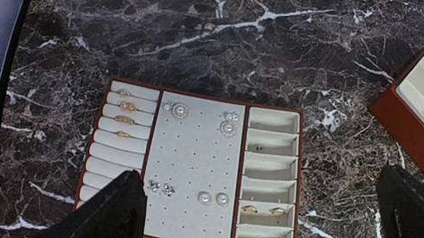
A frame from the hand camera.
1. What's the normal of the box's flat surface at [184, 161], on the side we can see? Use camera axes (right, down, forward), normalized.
x=0.04, y=-0.33, z=-0.94
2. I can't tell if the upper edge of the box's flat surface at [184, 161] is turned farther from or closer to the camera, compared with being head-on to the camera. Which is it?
Farther
